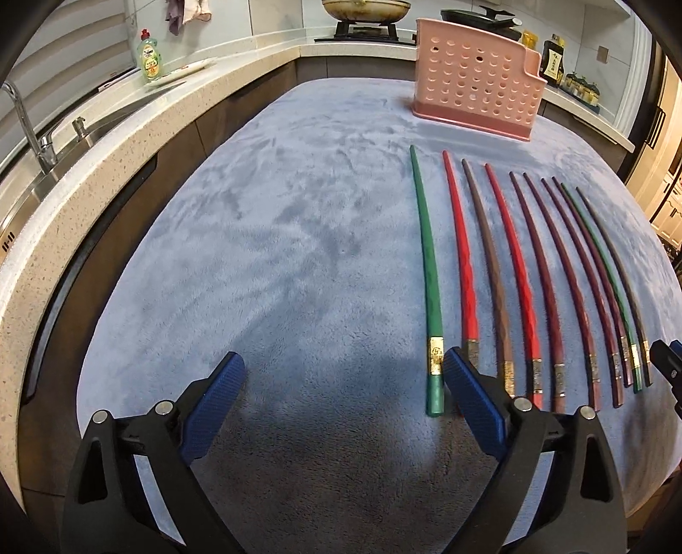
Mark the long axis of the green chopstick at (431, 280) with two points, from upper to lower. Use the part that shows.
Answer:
(411, 145) and (434, 416)
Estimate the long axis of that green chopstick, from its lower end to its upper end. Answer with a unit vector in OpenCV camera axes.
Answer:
(0.12, -0.82, 0.56)
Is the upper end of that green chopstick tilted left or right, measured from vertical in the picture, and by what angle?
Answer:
Left by 5°
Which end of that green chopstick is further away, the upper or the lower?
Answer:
The upper end
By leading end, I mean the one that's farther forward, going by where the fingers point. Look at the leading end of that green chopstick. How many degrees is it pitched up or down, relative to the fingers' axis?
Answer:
Up by 40°
